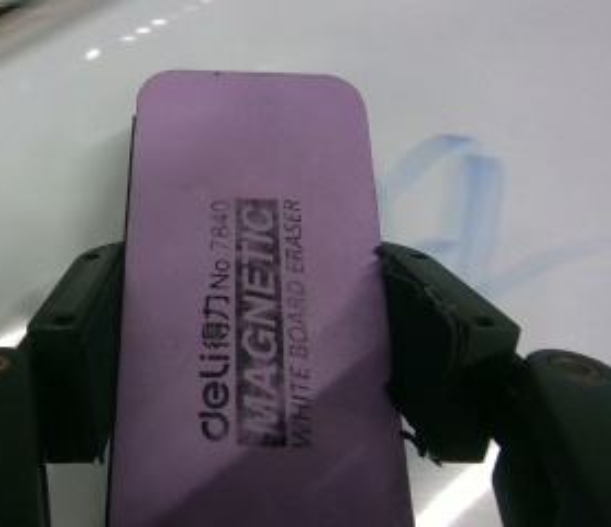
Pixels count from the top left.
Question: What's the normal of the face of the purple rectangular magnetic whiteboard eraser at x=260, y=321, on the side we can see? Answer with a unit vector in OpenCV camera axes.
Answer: (0.25, -0.32, -0.91)

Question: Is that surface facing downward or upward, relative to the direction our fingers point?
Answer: Up

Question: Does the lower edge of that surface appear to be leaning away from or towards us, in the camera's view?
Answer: Towards

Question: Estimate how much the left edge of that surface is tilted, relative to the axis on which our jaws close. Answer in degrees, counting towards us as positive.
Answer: 3

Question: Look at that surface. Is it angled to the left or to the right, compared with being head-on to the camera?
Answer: Right

